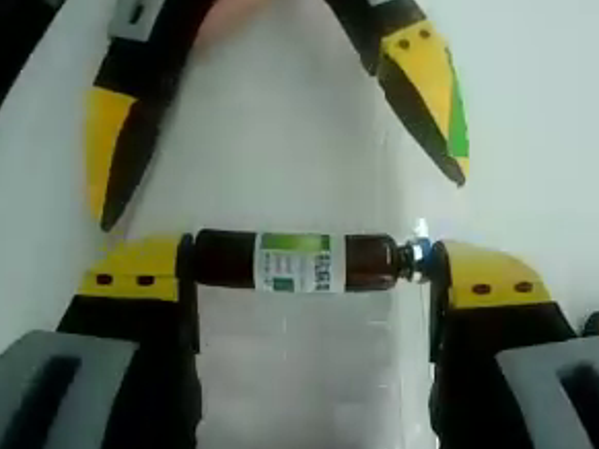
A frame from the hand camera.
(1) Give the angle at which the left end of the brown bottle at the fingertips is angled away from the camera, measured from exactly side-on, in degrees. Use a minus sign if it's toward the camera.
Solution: -3
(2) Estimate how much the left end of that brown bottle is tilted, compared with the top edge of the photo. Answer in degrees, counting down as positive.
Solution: -2
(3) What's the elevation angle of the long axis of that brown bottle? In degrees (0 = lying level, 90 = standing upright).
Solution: 5°
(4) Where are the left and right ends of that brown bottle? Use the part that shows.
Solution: (190, 254) and (417, 262)
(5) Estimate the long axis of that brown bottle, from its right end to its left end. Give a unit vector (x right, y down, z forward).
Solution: x=-1.00, y=-0.04, z=-0.04
